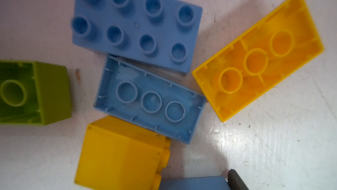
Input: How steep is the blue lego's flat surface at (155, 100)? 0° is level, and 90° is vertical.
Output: 5 deg
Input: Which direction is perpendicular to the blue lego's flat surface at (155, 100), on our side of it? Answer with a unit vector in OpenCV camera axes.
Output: [-0.03, -0.02, -1.00]
